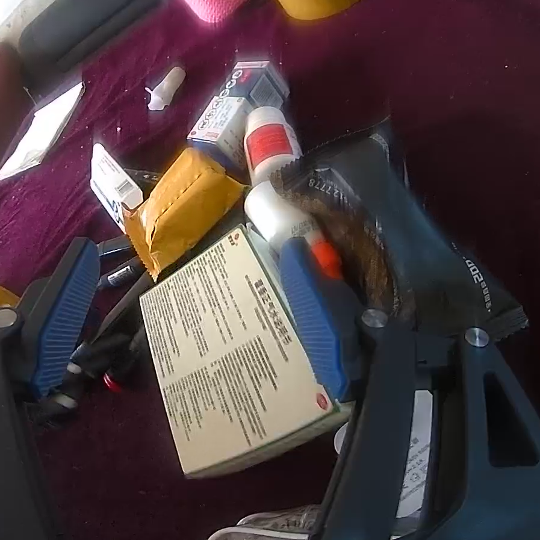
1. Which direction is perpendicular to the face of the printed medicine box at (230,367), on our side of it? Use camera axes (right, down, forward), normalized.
[-0.47, -0.35, -0.81]
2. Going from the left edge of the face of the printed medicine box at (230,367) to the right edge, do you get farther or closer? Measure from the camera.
Closer.
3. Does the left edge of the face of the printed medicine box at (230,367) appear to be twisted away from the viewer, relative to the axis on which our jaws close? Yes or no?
Yes.
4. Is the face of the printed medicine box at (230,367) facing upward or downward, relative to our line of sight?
Upward.
